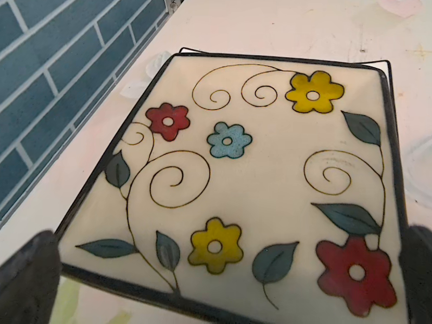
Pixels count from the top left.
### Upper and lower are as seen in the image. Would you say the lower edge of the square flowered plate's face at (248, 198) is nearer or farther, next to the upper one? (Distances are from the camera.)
nearer

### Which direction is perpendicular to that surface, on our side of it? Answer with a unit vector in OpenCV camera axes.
x=-0.14, y=-0.59, z=-0.79

